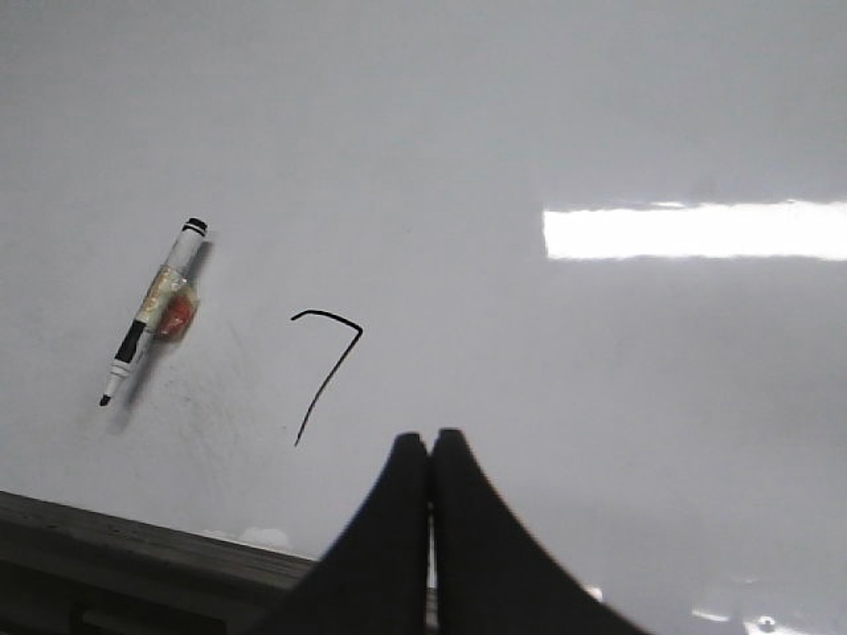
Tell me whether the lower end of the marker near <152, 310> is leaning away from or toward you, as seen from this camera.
toward
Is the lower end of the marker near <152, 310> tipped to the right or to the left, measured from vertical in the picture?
left
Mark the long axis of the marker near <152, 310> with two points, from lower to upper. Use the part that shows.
<102, 405> and <199, 219>
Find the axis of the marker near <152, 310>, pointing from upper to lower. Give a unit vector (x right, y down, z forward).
x=-0.33, y=0.90, z=-0.29
